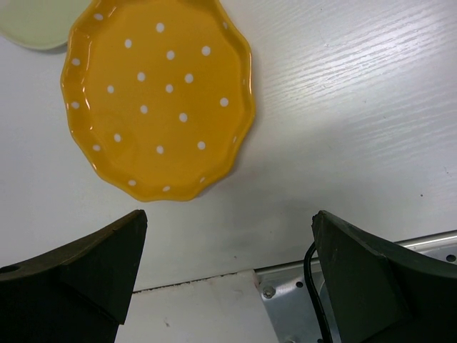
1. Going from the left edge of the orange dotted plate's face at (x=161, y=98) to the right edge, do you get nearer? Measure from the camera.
yes
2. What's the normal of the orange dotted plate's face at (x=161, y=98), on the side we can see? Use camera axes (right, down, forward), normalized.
(-0.32, 0.20, -0.93)
